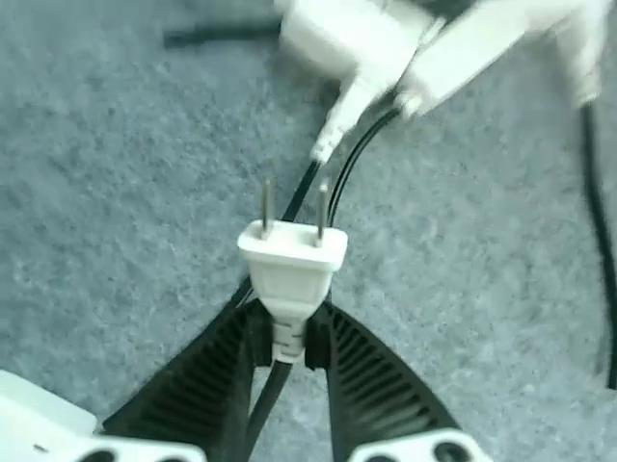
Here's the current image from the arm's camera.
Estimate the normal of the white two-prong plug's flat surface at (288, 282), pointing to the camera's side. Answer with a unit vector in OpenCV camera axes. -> [-0.14, 0.68, -0.72]
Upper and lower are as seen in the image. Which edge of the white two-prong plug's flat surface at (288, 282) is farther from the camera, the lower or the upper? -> lower
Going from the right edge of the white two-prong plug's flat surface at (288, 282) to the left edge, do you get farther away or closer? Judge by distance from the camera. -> farther away
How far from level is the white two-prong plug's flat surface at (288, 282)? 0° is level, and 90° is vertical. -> 49°
